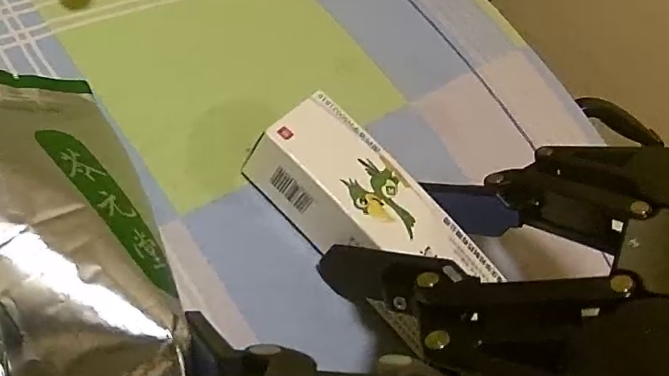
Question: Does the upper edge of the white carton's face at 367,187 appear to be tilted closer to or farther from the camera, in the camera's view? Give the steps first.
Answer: Normal (right, down, forward): [0.45, -0.51, -0.74]
Result: Farther from the camera.

